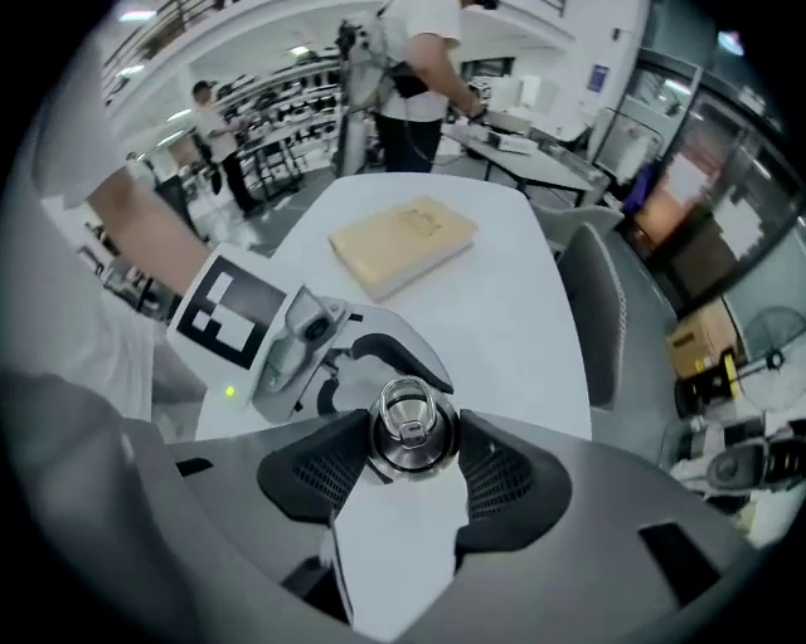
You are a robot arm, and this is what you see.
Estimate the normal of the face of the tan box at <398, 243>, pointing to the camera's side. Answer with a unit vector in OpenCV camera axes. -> x=-0.05, y=-0.43, z=-0.90
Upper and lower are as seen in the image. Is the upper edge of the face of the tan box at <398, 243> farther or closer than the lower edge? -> farther
